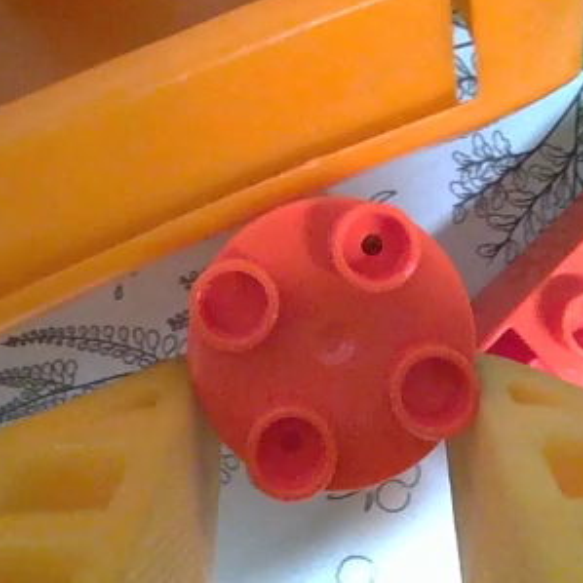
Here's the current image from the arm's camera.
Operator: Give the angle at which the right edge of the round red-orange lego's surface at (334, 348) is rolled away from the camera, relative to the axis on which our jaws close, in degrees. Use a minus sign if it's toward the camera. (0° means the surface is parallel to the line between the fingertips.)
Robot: 5
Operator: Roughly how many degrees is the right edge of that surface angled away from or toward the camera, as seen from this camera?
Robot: 5 deg away
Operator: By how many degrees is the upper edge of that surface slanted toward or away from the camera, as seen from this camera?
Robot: 8 deg toward
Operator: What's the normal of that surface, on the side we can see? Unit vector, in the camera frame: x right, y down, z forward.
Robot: (0.03, 0.07, -1.00)
